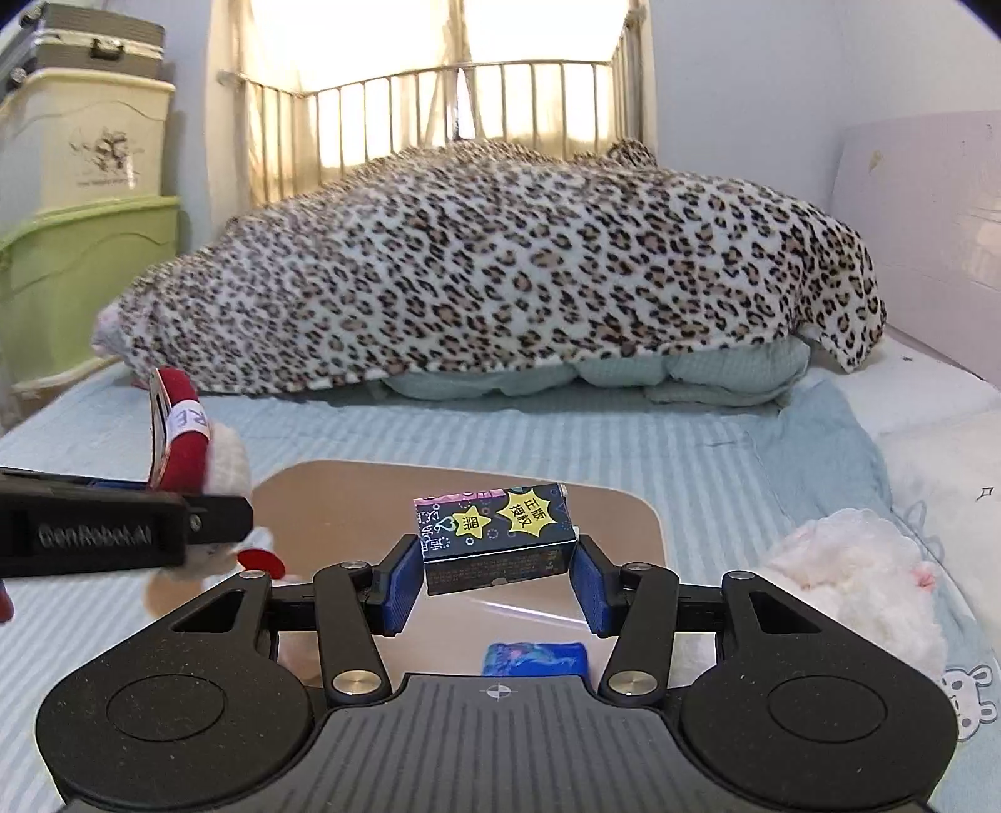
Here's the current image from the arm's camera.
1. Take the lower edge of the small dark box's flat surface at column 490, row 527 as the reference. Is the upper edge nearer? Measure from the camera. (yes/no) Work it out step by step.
Normal (right, down, forward): (0.05, -0.70, -0.71)
Result: No
